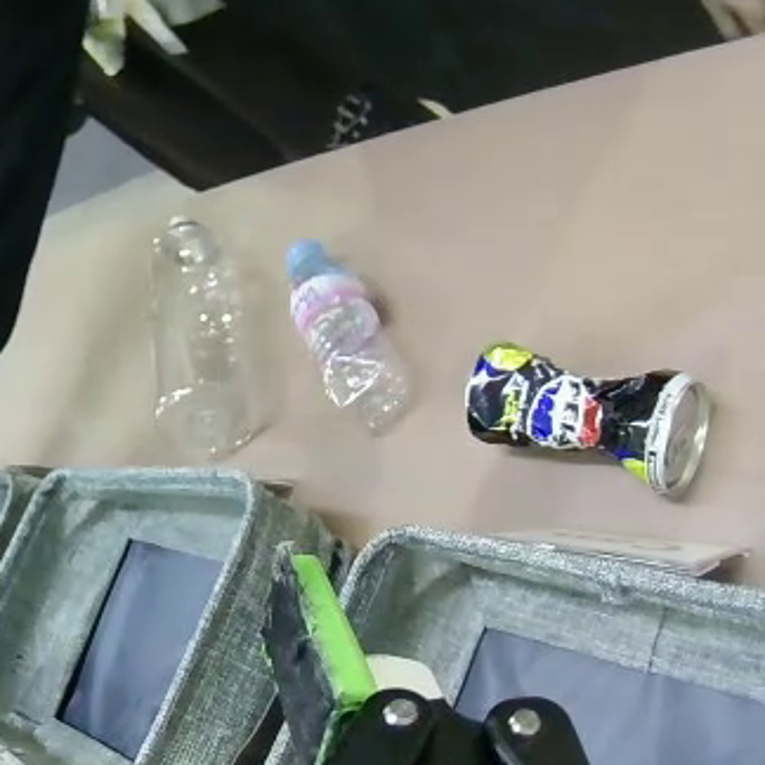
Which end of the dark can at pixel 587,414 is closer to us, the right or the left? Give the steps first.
Ends: right 707,441; left 466,389
Axis, left to right (right, down, forward): [0.68, 0.14, -0.72]
Result: right

